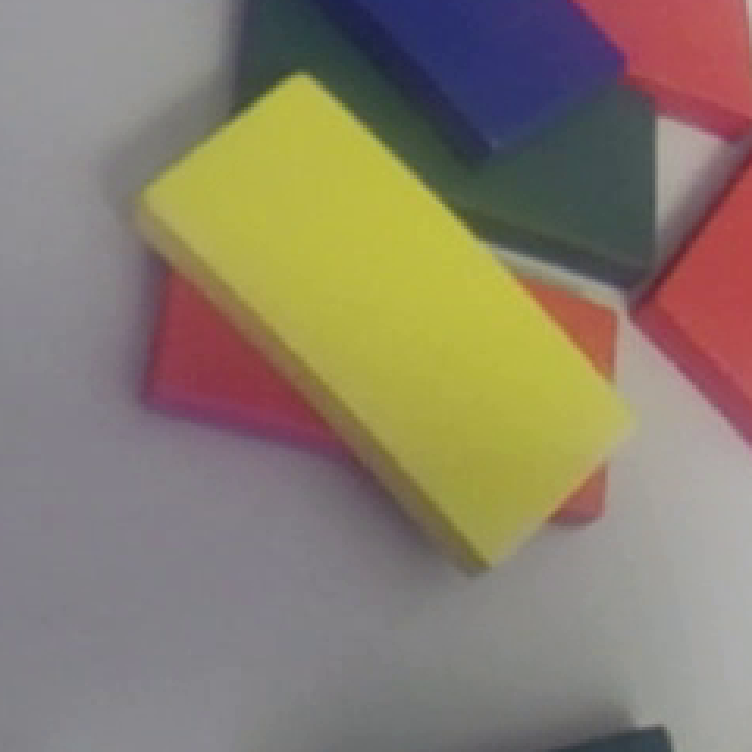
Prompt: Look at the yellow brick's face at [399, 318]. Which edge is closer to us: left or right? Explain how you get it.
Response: Normal (right, down, forward): [0.29, -0.32, -0.90]
Result: Left

